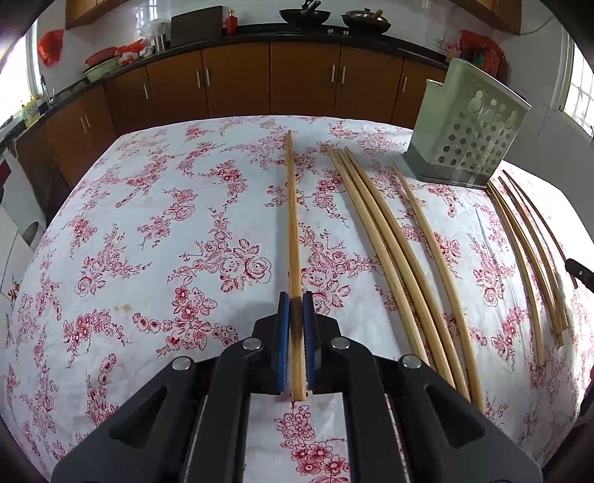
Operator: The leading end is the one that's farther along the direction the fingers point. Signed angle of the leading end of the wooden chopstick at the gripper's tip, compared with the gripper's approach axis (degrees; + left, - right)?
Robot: 2
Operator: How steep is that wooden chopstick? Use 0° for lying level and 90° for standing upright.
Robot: 1°
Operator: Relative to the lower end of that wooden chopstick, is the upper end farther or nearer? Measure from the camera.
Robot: farther
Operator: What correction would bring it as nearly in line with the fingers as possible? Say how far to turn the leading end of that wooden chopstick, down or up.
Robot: turn it 36° down
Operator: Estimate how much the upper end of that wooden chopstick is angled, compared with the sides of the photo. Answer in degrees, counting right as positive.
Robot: -2
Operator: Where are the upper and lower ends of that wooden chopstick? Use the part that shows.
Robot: (289, 130) and (299, 400)
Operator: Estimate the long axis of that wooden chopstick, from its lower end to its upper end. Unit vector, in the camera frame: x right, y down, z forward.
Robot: (-0.04, -0.78, 0.62)
